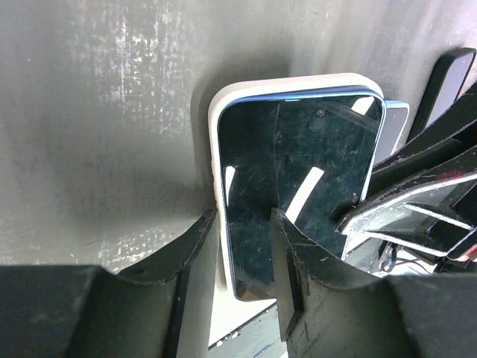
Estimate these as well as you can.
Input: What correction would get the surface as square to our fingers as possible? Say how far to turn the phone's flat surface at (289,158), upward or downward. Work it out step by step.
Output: Normal (right, down, forward): x=0.18, y=0.58, z=-0.80
Fingers: x=0.02, y=-0.76, z=0.65
Result: turn it downward by 14°
